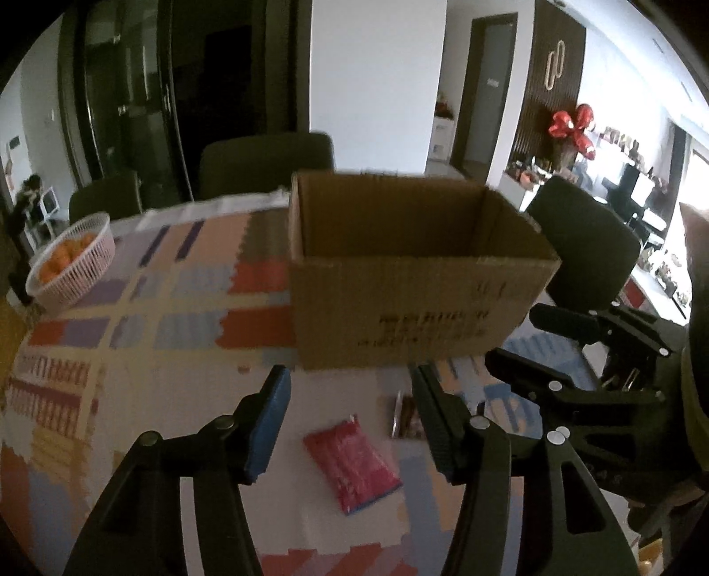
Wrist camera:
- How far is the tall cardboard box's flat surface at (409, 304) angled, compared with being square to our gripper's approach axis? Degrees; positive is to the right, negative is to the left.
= 6
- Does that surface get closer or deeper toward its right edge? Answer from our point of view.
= deeper
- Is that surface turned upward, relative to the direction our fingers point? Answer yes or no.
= no
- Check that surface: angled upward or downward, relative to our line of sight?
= downward
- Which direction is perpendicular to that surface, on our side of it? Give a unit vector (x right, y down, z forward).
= [0.10, 0.73, -0.68]
